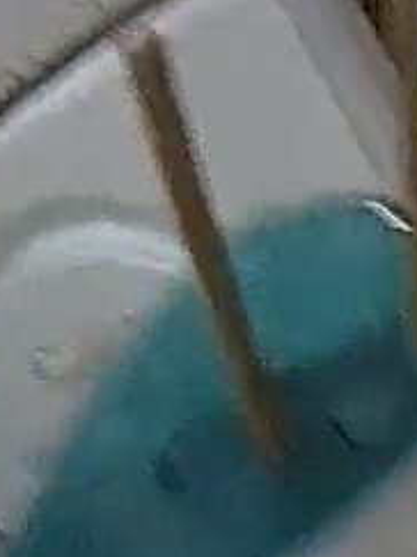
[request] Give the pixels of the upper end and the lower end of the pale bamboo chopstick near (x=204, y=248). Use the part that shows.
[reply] (x=137, y=29) and (x=280, y=467)
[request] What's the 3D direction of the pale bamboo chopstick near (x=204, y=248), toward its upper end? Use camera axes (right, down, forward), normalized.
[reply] x=-0.35, y=-0.92, z=0.19
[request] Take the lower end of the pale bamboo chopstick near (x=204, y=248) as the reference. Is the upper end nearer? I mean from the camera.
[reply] no
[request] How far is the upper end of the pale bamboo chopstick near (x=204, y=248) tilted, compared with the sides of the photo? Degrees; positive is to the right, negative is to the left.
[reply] -18
